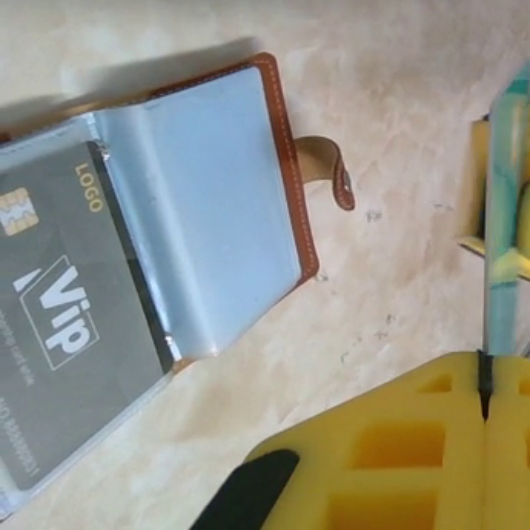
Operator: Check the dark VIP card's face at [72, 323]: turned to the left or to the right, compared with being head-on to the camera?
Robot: To the right
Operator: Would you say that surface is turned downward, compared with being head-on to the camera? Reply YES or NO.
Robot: YES
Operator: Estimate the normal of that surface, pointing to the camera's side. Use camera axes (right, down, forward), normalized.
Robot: [0.74, 0.16, -0.65]
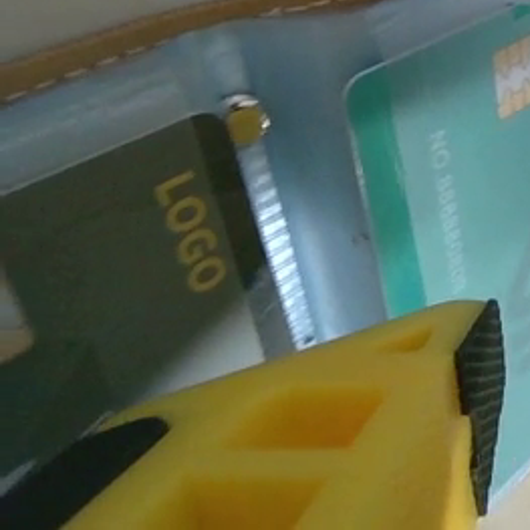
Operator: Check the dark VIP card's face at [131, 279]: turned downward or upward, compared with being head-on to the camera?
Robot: Downward
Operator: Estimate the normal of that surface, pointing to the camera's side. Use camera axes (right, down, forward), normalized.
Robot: [0.48, 0.39, -0.78]
